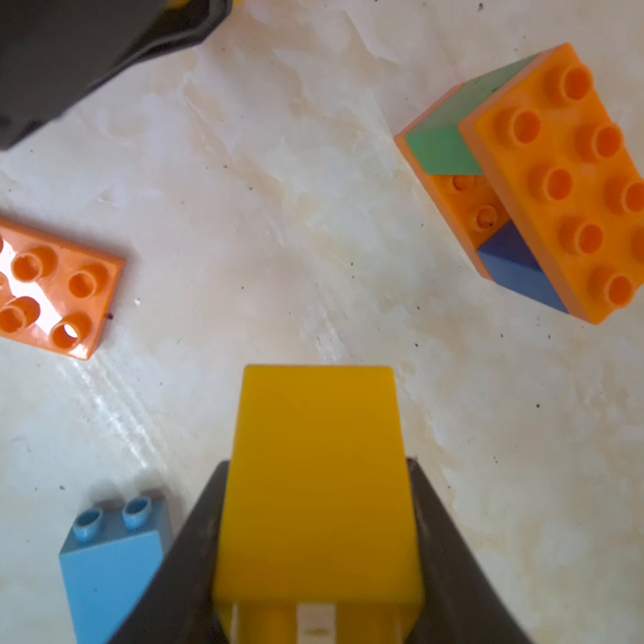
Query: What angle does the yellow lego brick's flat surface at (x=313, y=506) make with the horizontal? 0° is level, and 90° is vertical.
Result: 51 degrees
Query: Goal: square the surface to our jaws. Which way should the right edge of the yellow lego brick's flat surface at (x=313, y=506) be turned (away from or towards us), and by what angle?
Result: Turn it 2 degrees towards us
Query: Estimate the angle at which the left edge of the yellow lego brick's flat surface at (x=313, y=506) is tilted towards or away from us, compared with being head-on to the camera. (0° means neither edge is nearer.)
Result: 2 degrees towards us
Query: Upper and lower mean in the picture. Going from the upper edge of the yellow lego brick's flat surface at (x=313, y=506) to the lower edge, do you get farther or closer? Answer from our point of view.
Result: Closer
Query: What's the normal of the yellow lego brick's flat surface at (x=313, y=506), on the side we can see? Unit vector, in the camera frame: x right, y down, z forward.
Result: x=0.05, y=-0.55, z=-0.84
